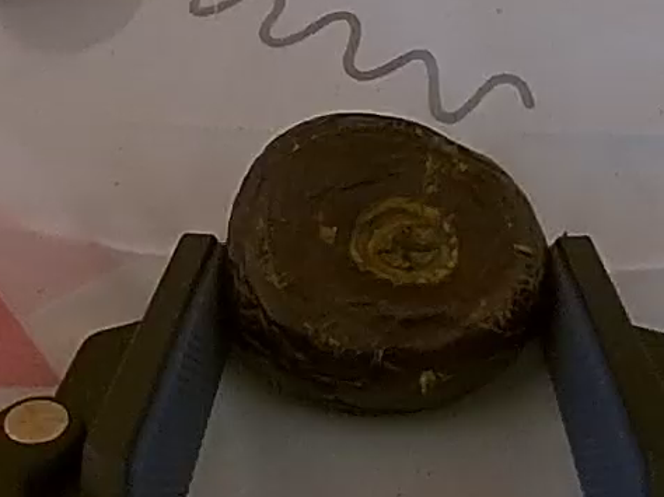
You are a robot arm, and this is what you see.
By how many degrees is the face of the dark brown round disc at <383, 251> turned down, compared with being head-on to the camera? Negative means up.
-27
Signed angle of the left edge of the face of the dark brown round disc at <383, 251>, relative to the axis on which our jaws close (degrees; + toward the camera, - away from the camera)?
1
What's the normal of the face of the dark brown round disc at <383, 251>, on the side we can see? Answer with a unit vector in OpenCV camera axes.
(-0.03, -0.46, -0.89)
